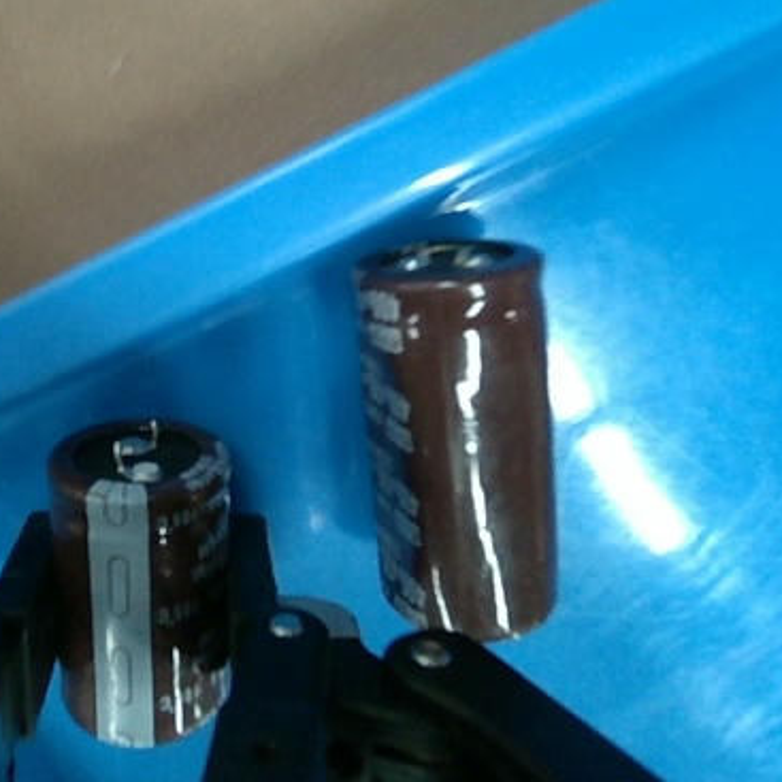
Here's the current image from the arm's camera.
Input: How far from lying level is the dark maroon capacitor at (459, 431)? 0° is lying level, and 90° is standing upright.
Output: 2 degrees
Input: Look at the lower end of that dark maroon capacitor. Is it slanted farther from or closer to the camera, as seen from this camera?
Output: farther
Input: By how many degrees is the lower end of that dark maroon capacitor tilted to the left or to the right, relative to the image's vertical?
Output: right by 2 degrees
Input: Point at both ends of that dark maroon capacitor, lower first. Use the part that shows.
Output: (466, 637) and (452, 240)
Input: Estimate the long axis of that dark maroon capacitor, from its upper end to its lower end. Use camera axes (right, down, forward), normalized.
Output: (0.04, 0.92, 0.39)
